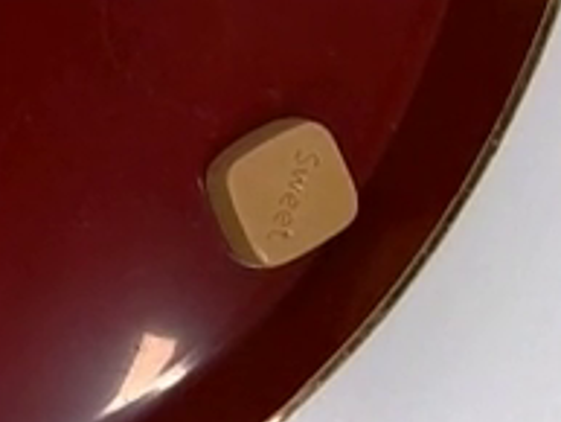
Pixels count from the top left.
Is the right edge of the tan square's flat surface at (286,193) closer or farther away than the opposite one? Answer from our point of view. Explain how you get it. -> Normal (right, down, forward): x=0.34, y=0.07, z=-0.94
Result: Farther away.
